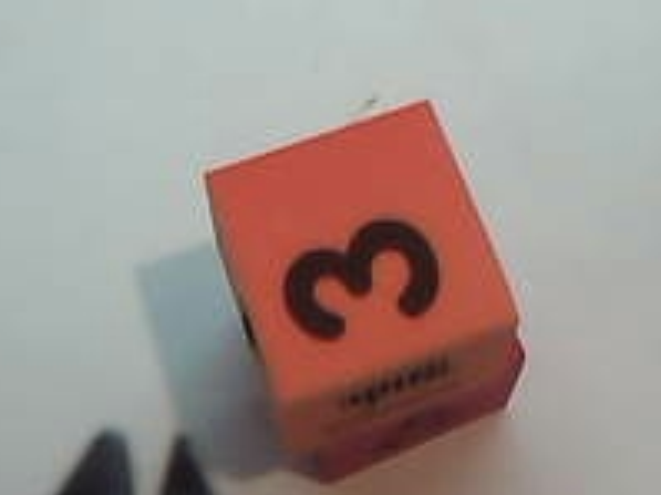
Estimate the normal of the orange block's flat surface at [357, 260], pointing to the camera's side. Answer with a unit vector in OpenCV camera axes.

(0.01, -0.26, -0.96)

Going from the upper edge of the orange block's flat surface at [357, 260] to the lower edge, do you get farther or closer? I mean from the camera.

Closer.

